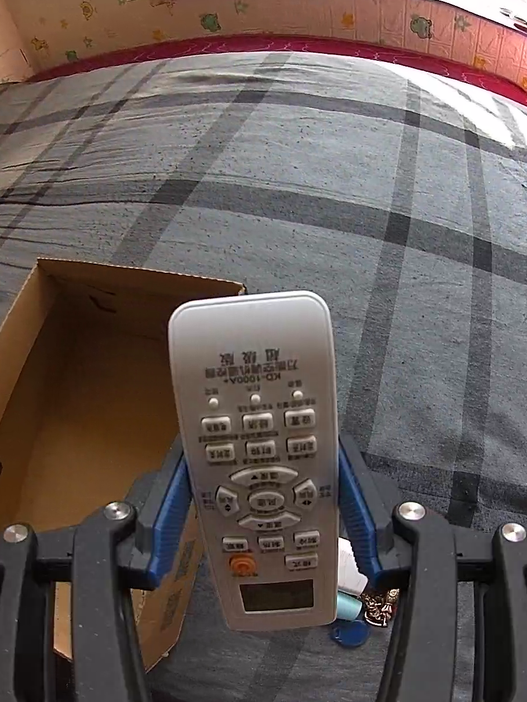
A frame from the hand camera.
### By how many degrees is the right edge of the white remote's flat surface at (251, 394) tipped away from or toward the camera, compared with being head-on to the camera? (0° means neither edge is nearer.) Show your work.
Normal (right, down, forward): [-0.05, 0.03, -1.00]
Result: toward by 5 deg

